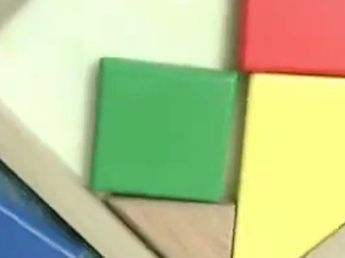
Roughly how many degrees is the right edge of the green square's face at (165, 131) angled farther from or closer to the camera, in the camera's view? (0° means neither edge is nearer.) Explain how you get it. Normal (right, down, forward): (0.01, 0.19, -0.98)
Result: 0 degrees
